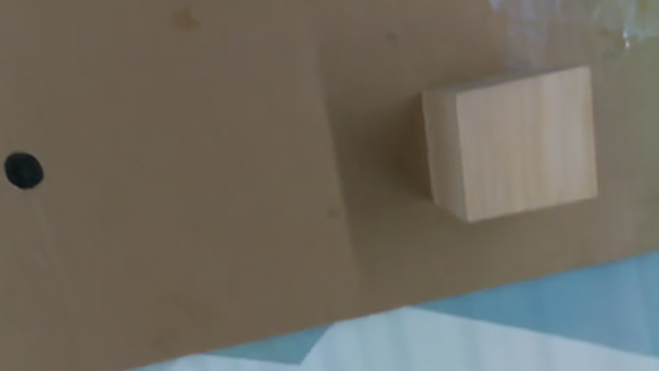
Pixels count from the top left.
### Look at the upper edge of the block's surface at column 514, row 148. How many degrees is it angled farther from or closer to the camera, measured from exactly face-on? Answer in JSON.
{"direction": "closer", "degrees": 6}

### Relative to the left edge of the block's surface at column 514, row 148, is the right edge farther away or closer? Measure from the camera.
farther away

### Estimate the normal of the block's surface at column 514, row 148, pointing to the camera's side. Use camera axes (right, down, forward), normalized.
[0.15, 0.13, -0.98]

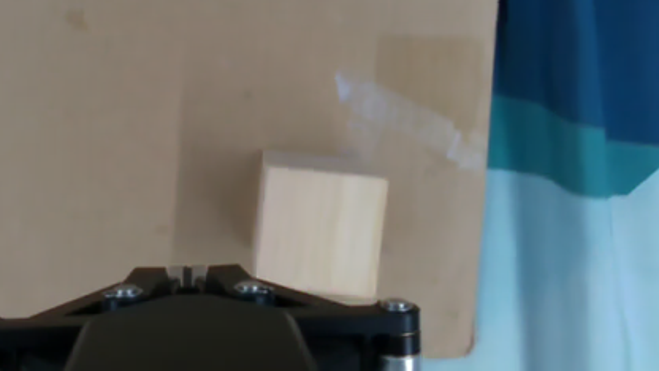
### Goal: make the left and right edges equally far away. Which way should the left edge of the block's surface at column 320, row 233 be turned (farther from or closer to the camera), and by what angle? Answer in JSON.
{"turn": "farther", "degrees": 8}

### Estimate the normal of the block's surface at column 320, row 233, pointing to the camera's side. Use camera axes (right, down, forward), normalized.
[0.14, 0.17, -0.98]

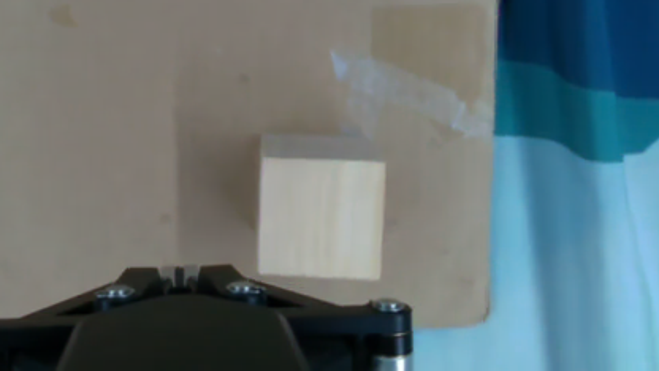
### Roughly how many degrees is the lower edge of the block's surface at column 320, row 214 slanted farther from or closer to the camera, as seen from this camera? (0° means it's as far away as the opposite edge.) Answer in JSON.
{"direction": "farther", "degrees": 17}

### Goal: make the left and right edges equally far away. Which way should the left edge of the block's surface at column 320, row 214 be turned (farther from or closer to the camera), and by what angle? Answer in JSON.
{"turn": "farther", "degrees": 5}

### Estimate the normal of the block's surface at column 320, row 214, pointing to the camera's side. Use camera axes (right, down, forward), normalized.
[0.10, 0.26, -0.96]

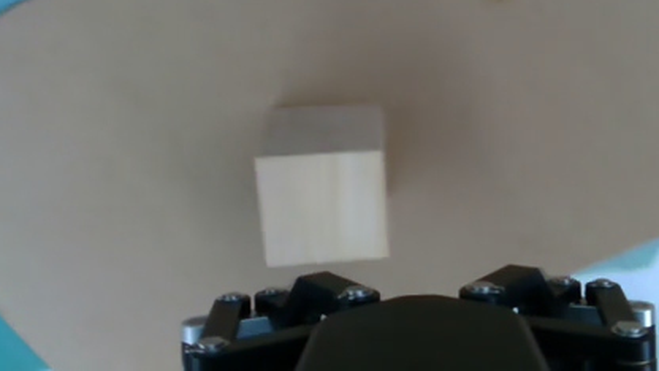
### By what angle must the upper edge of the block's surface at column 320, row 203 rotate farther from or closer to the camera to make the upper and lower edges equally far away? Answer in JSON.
{"turn": "farther", "degrees": 31}

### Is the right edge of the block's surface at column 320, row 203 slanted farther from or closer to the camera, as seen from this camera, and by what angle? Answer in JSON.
{"direction": "closer", "degrees": 3}

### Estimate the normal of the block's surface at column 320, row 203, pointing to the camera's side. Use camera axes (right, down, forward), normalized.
[-0.04, 0.49, -0.87]

